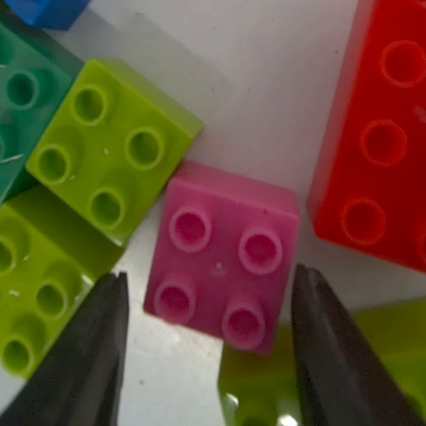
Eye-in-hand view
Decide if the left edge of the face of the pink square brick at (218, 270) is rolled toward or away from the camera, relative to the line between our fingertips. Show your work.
Normal (right, down, forward): [-0.14, 0.29, -0.95]
Line between the fingertips: [1.00, 0.01, 0.01]
Result: Away.

